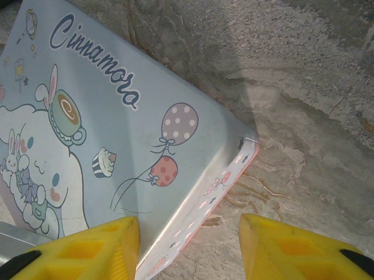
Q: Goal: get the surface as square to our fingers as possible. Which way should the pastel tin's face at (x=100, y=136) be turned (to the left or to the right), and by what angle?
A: Turn it 29 degrees to the right
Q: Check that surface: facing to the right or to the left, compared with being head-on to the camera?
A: To the left
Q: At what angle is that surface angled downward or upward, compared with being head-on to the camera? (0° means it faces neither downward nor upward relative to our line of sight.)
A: 8 degrees upward
